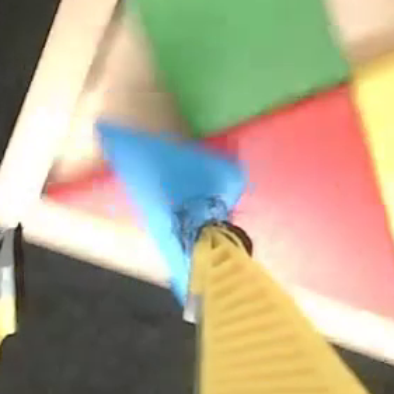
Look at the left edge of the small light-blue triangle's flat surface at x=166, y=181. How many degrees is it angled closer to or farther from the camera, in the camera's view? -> 4 degrees closer
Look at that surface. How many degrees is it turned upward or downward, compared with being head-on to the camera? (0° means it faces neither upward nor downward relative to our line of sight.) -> 23 degrees down
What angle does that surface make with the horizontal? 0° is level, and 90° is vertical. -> 4 degrees
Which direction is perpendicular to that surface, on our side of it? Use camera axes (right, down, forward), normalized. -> (0.11, 0.41, -0.90)
